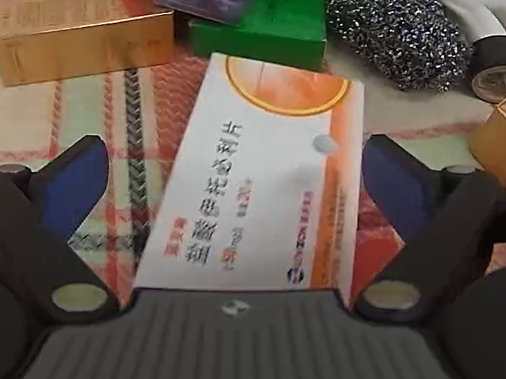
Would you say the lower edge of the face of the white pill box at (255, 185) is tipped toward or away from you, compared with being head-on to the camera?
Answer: toward
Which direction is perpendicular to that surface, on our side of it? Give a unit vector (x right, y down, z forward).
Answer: [0.12, -0.51, -0.85]
